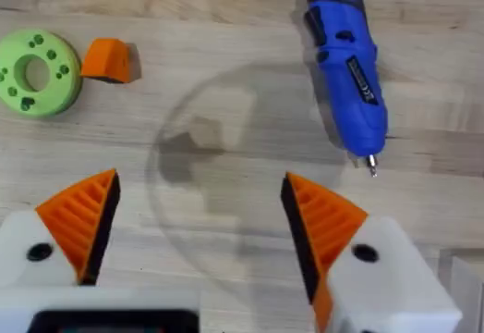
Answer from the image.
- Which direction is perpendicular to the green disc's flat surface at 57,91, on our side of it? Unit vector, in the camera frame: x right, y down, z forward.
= (0.10, 0.19, -0.98)
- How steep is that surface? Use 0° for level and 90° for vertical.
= 1 degree
